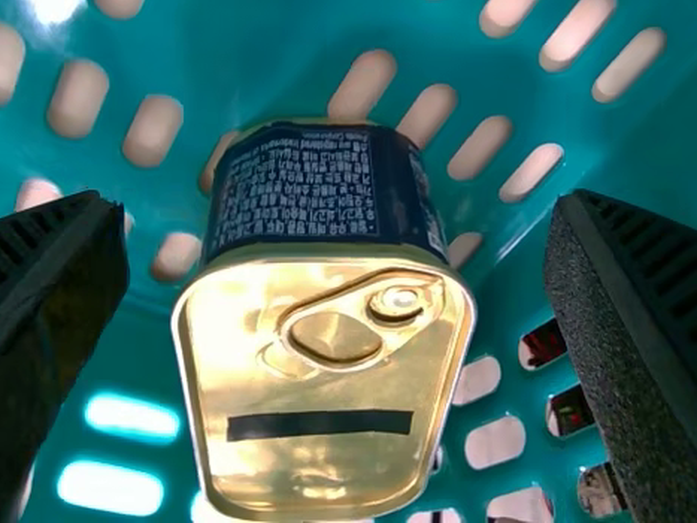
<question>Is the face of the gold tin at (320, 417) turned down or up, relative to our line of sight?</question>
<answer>down</answer>
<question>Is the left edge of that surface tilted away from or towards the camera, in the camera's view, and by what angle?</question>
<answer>towards by 2 deg</answer>
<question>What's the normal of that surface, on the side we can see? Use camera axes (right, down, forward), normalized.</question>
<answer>(0.05, 0.67, -0.74)</answer>
